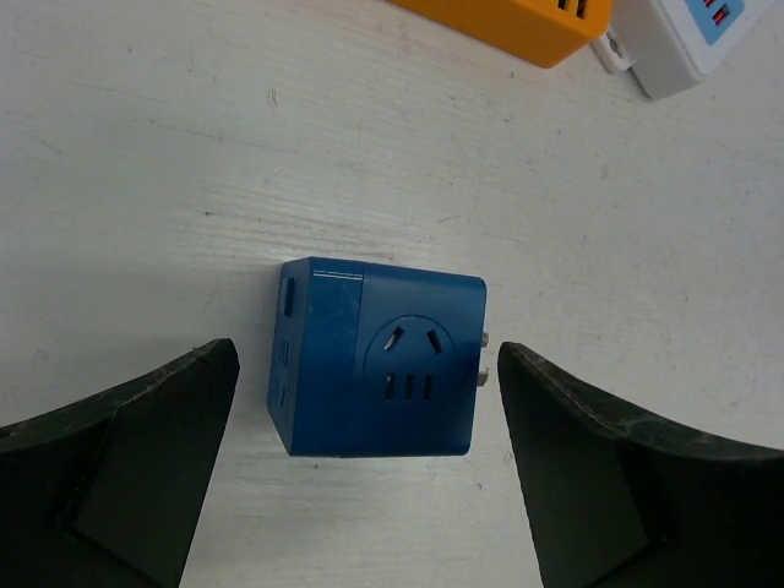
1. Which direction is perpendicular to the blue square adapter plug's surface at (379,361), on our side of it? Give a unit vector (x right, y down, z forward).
[0.32, 0.02, -0.95]
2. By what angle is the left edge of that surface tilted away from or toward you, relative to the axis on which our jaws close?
18° toward me
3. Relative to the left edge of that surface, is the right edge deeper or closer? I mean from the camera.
deeper
